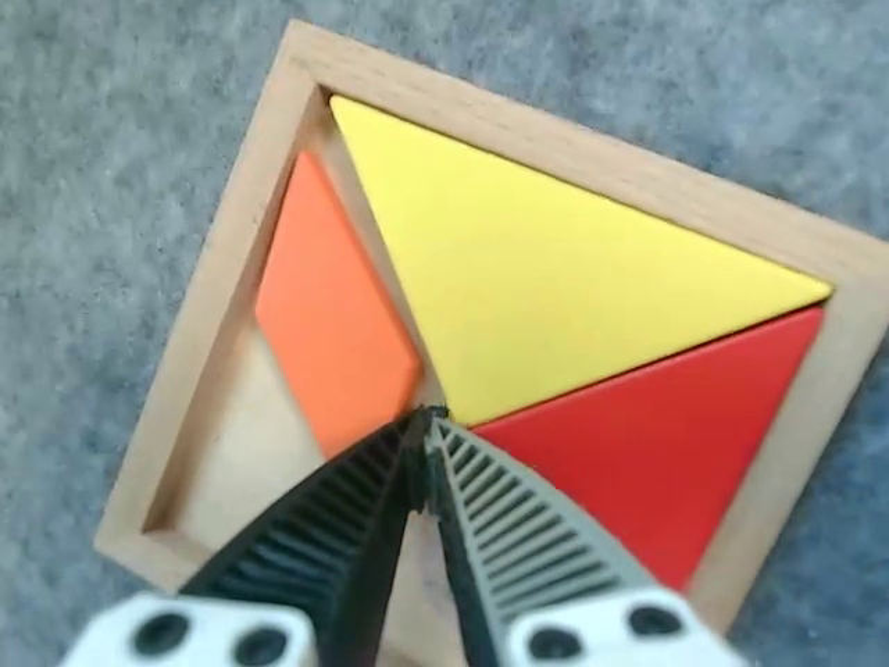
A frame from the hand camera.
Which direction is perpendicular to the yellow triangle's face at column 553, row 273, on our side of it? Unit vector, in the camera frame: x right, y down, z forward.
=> (-0.20, 0.01, -0.98)
